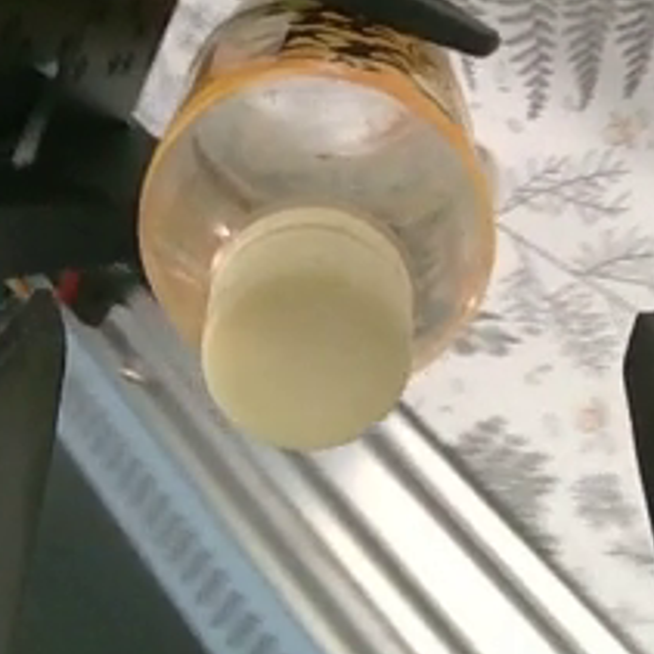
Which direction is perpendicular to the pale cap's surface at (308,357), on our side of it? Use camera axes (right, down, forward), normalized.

x=-0.04, y=0.31, z=-0.95

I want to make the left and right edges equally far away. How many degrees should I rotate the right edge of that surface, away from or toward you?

Turn it 3 degrees away from me

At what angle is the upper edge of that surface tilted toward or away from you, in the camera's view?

20 degrees toward me

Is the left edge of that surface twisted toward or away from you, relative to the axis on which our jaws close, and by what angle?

1 degree away from me

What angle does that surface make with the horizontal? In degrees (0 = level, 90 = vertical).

41 degrees

